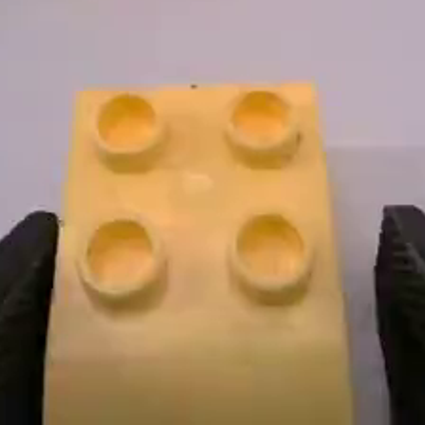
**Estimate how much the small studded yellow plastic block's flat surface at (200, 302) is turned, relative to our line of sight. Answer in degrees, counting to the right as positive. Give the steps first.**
Normal (right, down, forward): [-0.01, -0.36, -0.93]
Result: -1

